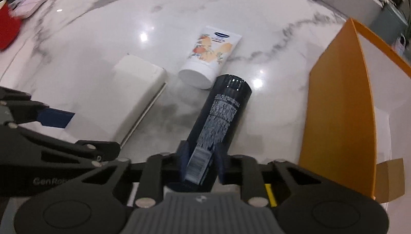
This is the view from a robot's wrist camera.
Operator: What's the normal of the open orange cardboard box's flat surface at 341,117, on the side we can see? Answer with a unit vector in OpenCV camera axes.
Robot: x=-0.92, y=-0.38, z=0.08
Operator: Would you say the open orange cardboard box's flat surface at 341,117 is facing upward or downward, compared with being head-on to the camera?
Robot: Upward
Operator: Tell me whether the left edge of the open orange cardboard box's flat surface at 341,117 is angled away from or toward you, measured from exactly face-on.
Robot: Away from me
